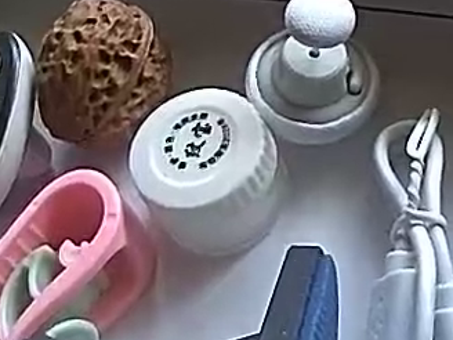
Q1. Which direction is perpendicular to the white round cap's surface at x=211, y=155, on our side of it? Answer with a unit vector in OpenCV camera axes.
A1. x=-0.29, y=-0.51, z=-0.81

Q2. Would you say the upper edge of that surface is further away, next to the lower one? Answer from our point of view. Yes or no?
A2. yes

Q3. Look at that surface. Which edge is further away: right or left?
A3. left

